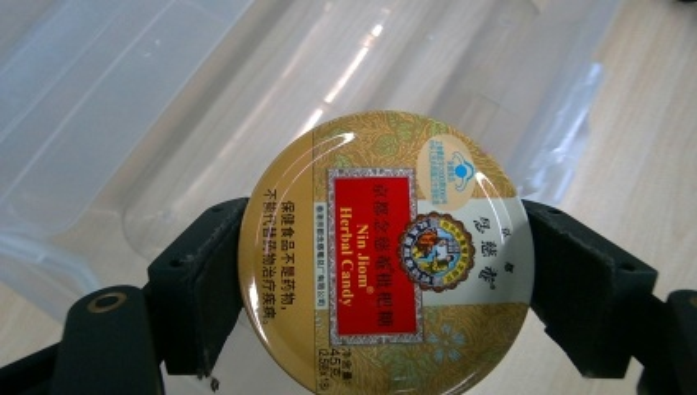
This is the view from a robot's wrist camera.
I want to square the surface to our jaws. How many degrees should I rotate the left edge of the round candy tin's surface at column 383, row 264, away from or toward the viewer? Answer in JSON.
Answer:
{"turn": "away", "degrees": 1}
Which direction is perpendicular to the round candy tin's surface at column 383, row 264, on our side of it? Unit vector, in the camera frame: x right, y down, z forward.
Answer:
[0.01, -0.14, -0.99]
